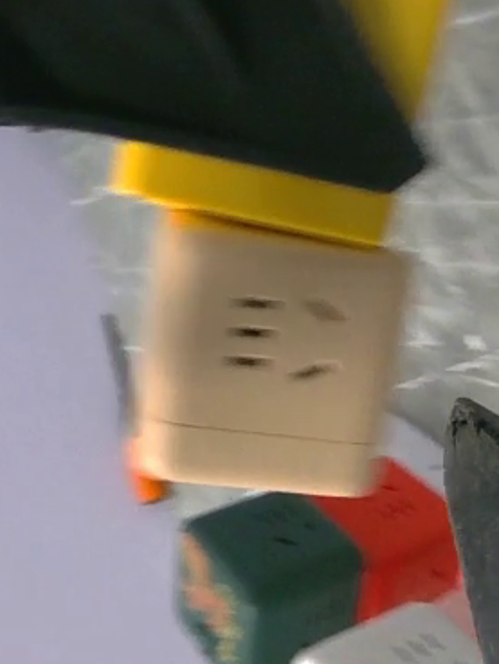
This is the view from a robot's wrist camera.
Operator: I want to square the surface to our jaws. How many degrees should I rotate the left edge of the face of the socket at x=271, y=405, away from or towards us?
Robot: Turn it away from us by 7°.
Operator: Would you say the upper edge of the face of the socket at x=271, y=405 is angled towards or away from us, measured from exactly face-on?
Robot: Towards.
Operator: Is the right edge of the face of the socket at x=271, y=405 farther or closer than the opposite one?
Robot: Farther.
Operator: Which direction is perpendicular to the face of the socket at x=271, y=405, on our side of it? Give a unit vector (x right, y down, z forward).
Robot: [0.12, 0.28, -0.95]
